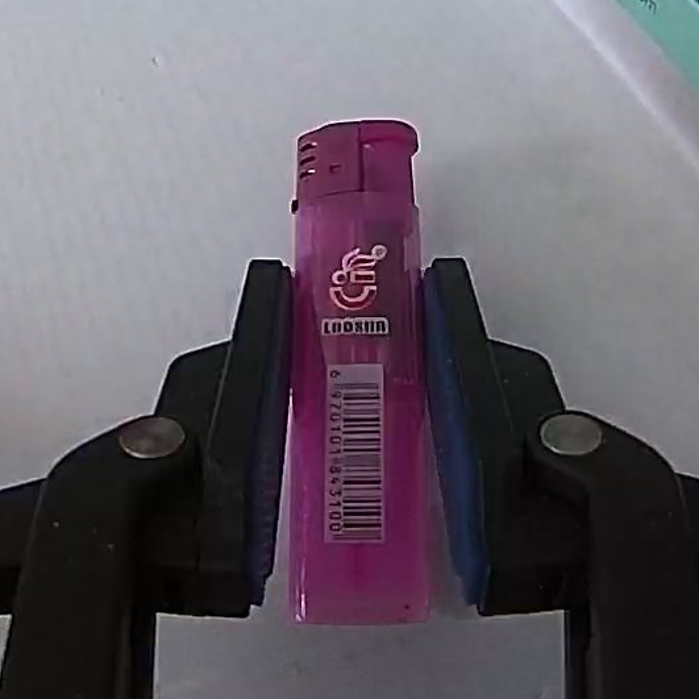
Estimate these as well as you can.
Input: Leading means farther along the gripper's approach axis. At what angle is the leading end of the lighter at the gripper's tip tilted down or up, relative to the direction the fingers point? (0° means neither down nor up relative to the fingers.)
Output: 38 degrees up
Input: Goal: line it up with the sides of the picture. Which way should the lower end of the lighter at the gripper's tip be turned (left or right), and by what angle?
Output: Turn it 1 degree left
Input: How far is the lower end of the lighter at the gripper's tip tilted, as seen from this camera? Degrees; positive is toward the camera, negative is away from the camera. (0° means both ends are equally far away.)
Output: 18
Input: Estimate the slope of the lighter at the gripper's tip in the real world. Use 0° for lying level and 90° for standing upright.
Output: 0 degrees
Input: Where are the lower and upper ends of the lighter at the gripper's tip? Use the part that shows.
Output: (x=361, y=626) and (x=351, y=119)
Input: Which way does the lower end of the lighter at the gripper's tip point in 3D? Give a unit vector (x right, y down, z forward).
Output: x=0.02, y=0.95, z=-0.30
